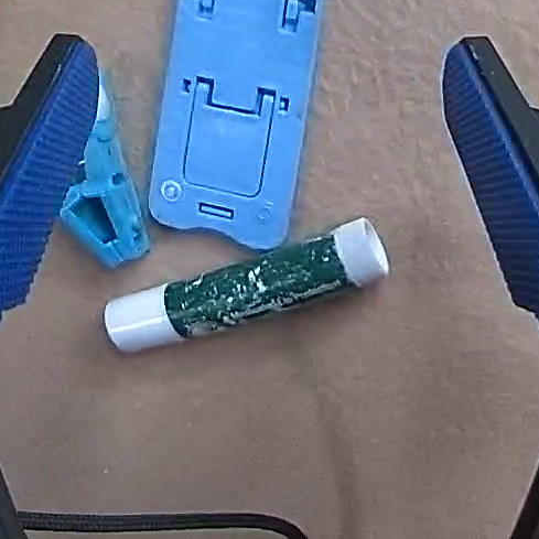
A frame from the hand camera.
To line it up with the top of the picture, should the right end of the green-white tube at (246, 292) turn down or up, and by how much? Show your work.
Ends: right (381, 241); left (107, 331)
Result: turn it down by 18°
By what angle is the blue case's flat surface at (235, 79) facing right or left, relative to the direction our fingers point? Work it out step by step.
Normal (right, down, forward): x=-0.23, y=0.29, z=-0.93
Fingers: x=0.00, y=-0.74, z=0.67
Result: left by 16°
